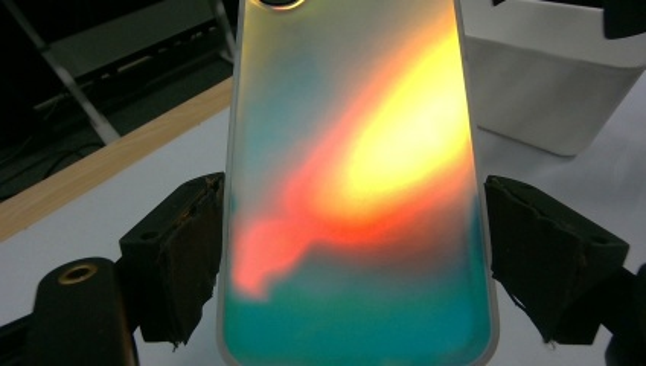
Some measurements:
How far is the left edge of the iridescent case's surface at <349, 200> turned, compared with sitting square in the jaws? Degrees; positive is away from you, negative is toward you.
-2
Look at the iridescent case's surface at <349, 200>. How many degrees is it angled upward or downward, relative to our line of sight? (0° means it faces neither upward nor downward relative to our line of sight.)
up by 9 deg
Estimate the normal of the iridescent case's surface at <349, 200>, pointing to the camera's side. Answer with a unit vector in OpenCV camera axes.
(0.03, -0.21, -0.98)
